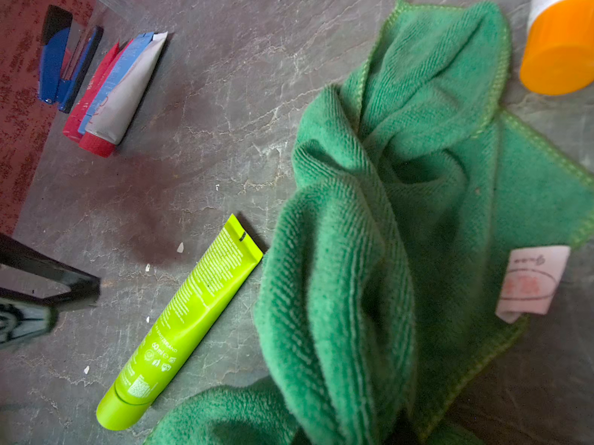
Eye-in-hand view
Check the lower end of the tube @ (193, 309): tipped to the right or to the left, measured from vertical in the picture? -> to the left
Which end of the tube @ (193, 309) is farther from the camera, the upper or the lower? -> the lower end
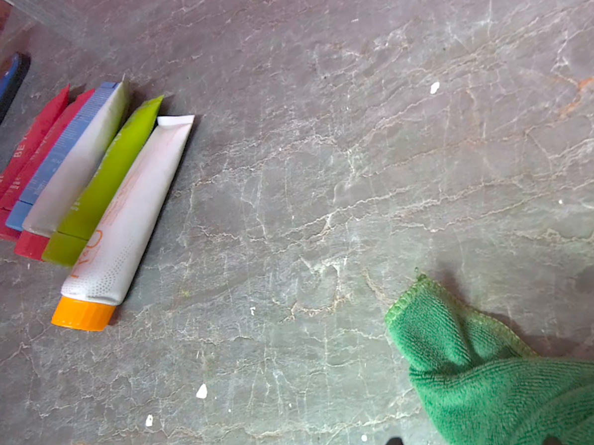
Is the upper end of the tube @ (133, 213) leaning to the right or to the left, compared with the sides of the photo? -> to the right
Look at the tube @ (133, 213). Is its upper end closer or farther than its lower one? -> farther
